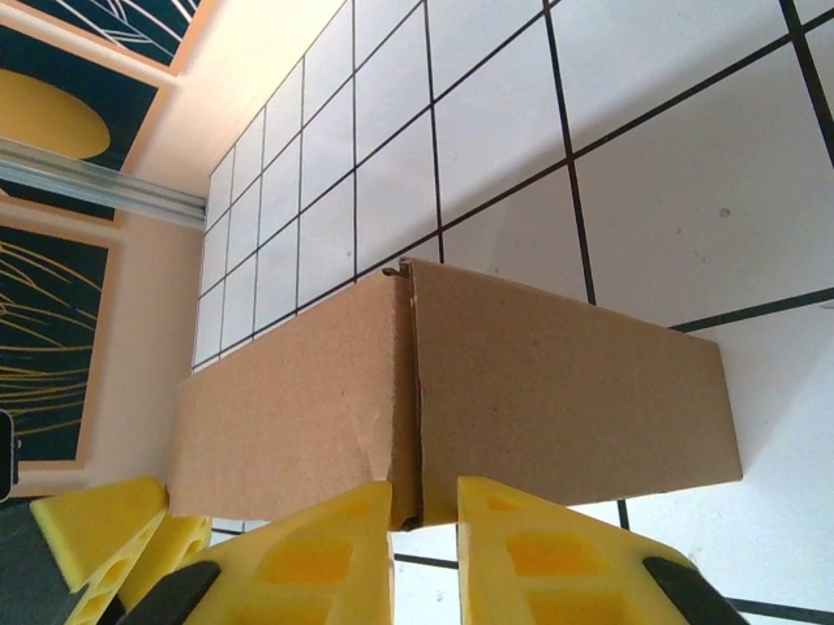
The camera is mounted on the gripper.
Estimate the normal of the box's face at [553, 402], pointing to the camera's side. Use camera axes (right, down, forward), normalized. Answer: (0.63, -0.22, -0.74)
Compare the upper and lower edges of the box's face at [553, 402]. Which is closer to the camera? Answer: Lower
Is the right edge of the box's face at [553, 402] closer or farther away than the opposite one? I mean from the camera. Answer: Farther away
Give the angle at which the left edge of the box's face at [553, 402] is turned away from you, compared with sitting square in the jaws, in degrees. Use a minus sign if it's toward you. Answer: -40
